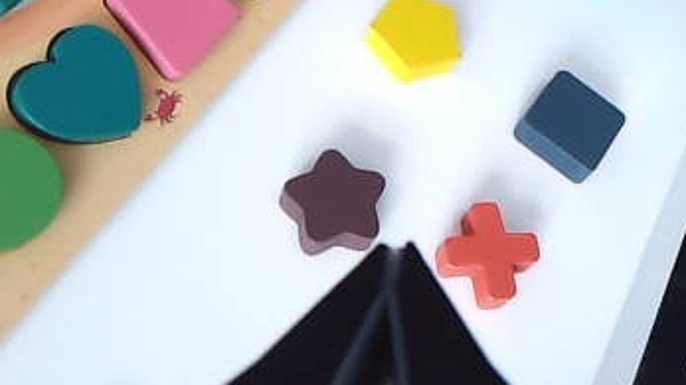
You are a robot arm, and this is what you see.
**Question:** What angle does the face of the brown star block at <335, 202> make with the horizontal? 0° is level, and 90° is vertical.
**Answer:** 7°

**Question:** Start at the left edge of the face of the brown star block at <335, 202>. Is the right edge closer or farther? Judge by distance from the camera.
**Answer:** Farther

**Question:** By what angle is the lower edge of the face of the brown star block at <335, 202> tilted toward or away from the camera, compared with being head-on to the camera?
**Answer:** Toward the camera by 28°

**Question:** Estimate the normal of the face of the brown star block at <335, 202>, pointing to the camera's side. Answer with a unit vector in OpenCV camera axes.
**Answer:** (0.28, -0.46, -0.84)

